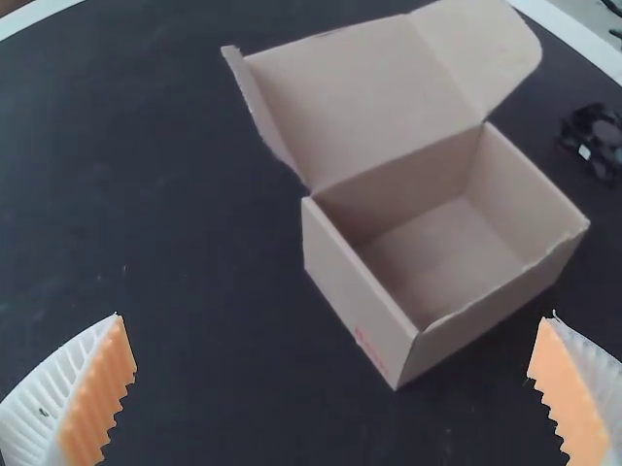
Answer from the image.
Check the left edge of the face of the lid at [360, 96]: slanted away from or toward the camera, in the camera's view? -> toward the camera
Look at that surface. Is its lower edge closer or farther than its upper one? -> closer
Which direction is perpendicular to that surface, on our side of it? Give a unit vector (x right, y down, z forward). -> [0.16, -0.31, -0.94]
